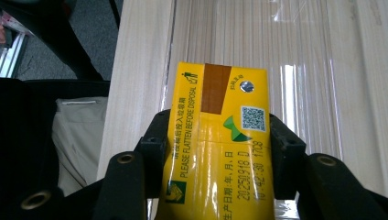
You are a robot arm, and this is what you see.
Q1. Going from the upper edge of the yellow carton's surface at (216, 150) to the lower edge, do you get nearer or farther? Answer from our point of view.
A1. nearer

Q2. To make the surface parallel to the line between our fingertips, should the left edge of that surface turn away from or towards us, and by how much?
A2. turn it towards us by 2 degrees

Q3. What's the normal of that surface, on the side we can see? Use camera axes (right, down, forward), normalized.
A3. (-0.02, -0.35, -0.94)

